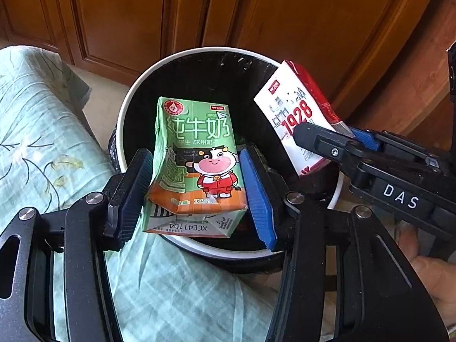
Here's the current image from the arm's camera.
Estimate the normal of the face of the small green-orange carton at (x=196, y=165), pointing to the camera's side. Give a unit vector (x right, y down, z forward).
[0.23, -0.43, -0.87]
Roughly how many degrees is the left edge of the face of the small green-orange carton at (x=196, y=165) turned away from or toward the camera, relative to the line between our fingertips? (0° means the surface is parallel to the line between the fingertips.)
toward by 6°
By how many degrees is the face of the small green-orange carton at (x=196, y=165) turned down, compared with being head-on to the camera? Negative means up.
-26
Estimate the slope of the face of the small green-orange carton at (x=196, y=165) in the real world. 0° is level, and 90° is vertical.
7°
